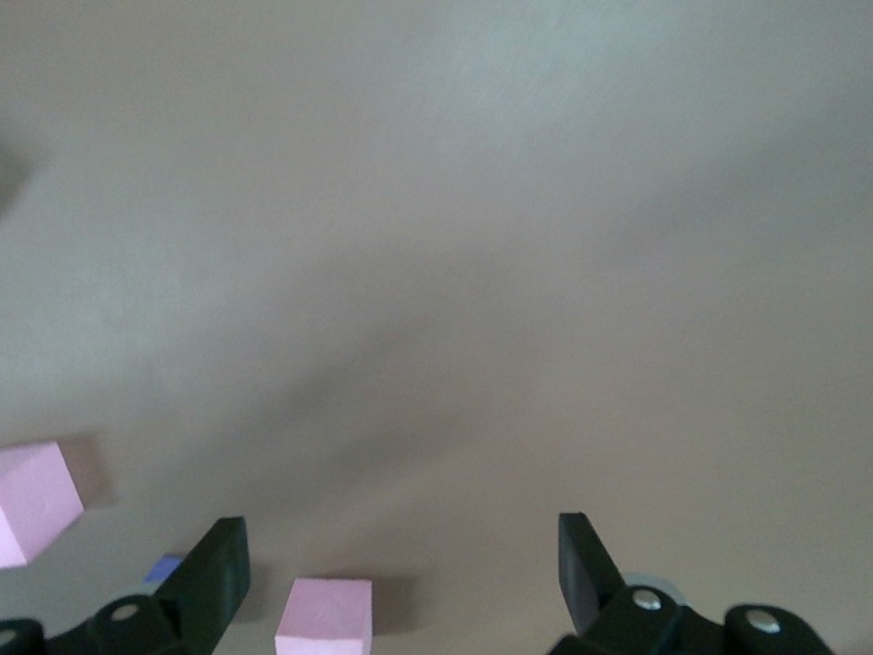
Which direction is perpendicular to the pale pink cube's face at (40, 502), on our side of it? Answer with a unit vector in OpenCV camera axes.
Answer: x=0.98, y=-0.19, z=0.09
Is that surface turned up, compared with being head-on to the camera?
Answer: Yes.
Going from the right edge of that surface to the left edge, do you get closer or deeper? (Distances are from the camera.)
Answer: Closer.
